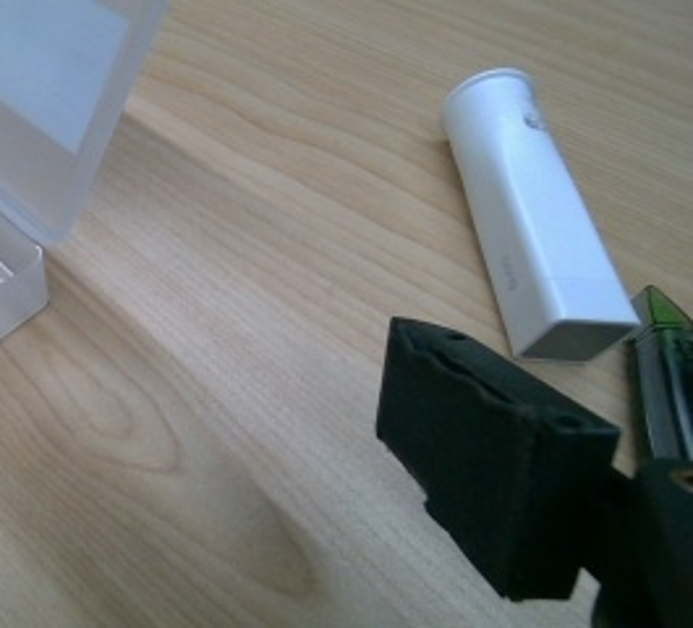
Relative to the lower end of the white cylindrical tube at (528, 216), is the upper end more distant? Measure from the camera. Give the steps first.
Ends: upper (472, 78); lower (586, 359)
Axis, lower to upper (right, down, forward): x=-0.13, y=-0.85, z=0.51
Result: Yes
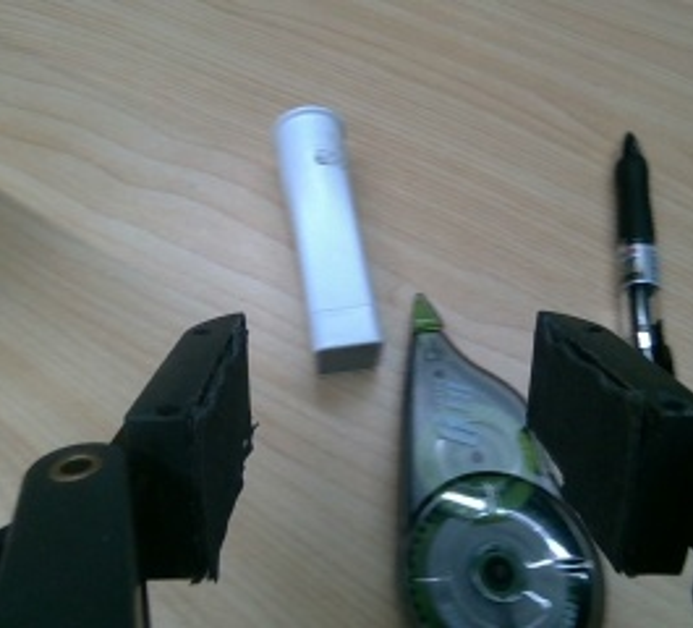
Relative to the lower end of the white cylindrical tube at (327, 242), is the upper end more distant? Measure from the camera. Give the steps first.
Ends: upper (300, 107); lower (352, 370)
Axis, lower to upper (right, down, forward): x=-0.18, y=-0.88, z=0.44
Result: Yes
